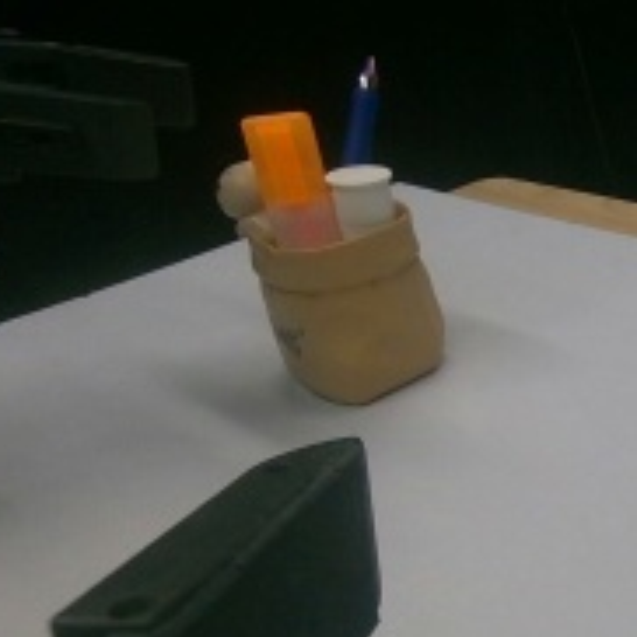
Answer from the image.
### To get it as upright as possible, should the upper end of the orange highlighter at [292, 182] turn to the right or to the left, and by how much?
0°

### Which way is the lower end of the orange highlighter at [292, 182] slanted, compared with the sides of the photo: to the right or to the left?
Right

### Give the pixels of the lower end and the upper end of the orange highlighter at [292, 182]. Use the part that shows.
[312, 248] and [270, 113]

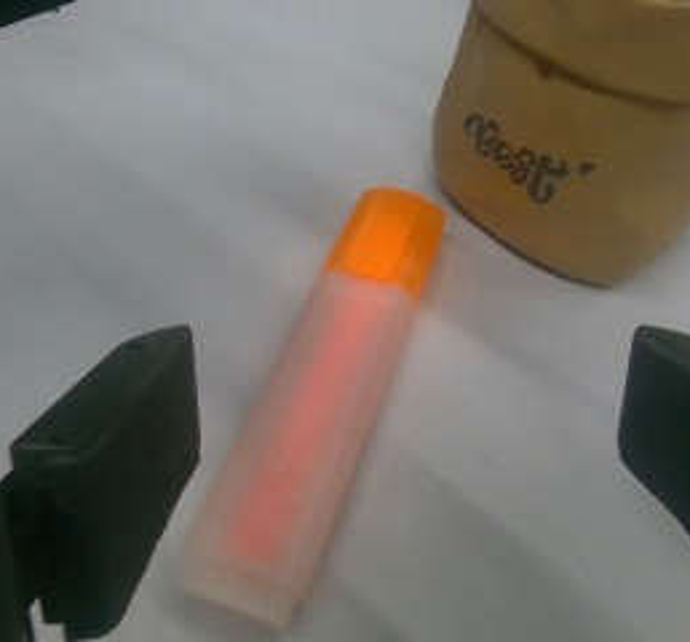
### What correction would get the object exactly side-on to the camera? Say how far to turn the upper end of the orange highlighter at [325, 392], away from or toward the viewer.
Turn it toward the viewer by 29°

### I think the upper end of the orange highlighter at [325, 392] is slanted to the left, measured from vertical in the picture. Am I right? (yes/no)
No

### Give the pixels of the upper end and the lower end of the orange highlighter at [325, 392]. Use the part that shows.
[414, 193] and [227, 609]

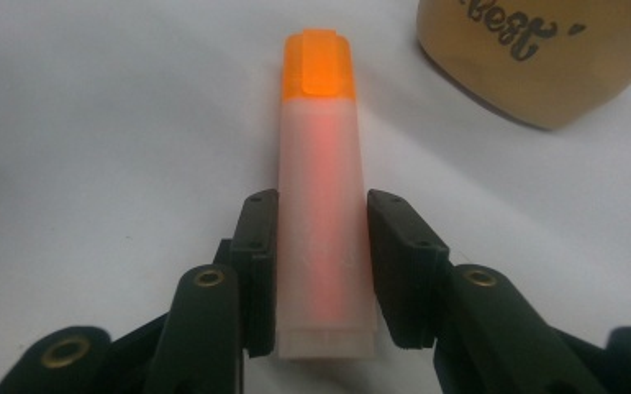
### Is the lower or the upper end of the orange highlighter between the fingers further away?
Upper

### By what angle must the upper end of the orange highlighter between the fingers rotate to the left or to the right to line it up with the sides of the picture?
Turn it right by 2°

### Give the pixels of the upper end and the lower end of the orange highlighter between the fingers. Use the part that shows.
[316, 29] and [328, 359]

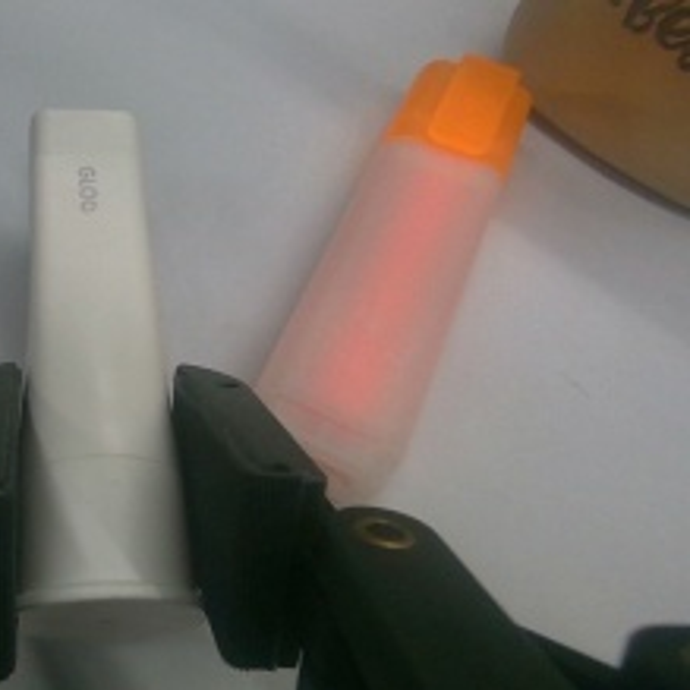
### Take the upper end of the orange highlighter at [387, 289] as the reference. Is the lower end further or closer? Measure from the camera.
Closer

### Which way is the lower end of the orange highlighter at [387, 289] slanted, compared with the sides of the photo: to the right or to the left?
Left

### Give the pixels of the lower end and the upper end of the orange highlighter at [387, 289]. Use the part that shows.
[302, 484] and [487, 58]

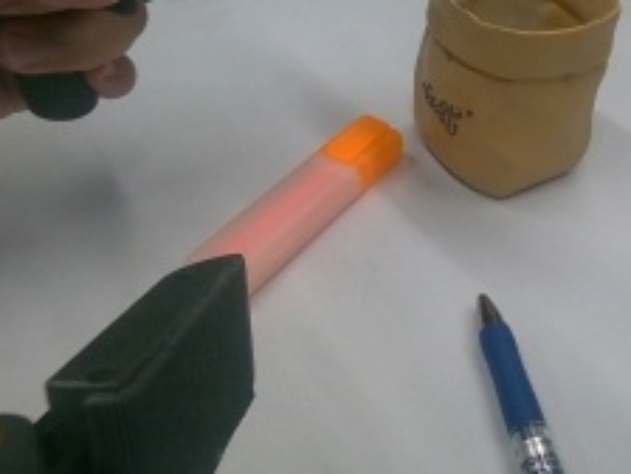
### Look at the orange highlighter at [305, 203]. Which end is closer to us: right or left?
Left

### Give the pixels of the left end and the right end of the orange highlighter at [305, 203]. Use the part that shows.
[213, 283] and [394, 126]

